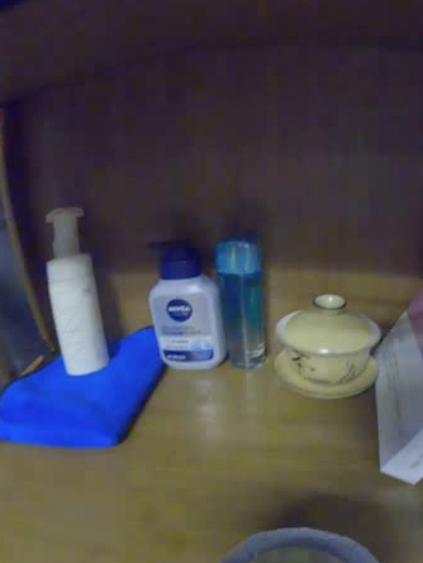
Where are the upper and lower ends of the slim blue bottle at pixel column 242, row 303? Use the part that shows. column 235, row 238 and column 249, row 369
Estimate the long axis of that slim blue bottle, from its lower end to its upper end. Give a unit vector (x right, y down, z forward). x=-0.13, y=-0.92, z=-0.36
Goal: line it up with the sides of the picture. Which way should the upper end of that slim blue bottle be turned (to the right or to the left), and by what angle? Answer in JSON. {"turn": "right", "degrees": 6}
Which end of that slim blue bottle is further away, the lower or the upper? the lower end
